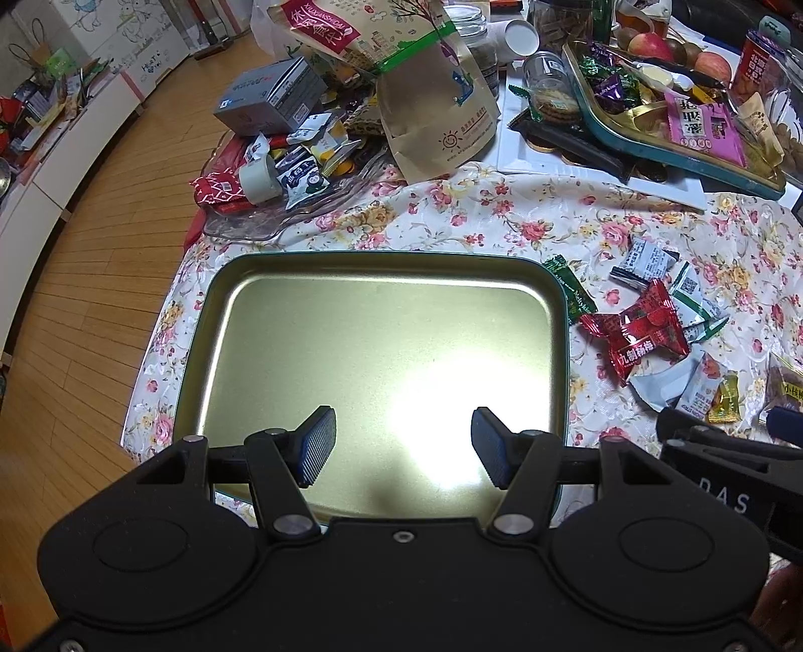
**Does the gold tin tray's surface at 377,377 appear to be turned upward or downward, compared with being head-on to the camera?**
upward

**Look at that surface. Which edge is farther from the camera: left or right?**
the left edge

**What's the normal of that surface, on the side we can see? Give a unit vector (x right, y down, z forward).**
(-0.18, -0.36, -0.91)

